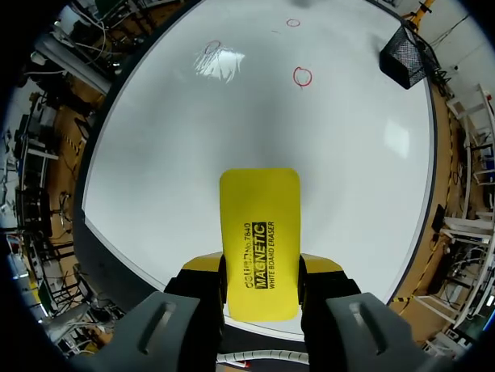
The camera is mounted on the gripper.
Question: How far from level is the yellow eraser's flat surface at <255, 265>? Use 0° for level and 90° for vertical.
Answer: 2°

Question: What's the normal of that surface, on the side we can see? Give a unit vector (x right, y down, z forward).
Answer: x=-0.09, y=-0.07, z=-0.99

